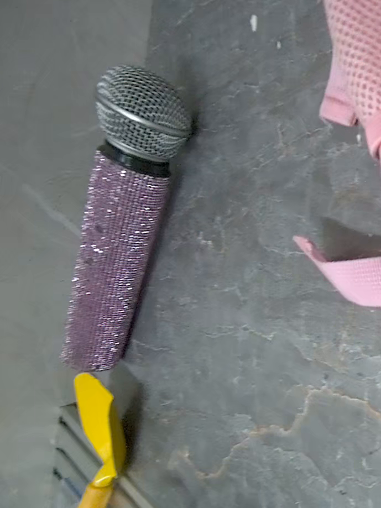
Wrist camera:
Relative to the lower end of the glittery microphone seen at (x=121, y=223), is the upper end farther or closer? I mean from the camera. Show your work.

Ends: upper (x=152, y=73); lower (x=90, y=371)
Axis, lower to upper (right, down, forward): [0.24, -0.83, -0.50]
Result: closer

